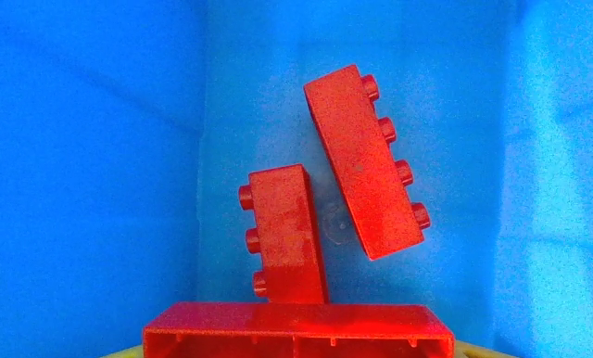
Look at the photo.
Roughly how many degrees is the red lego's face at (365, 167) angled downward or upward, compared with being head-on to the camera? 11° upward
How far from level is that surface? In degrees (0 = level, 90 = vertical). 1°
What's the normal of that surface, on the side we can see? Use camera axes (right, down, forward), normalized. [-0.09, -0.15, -0.98]
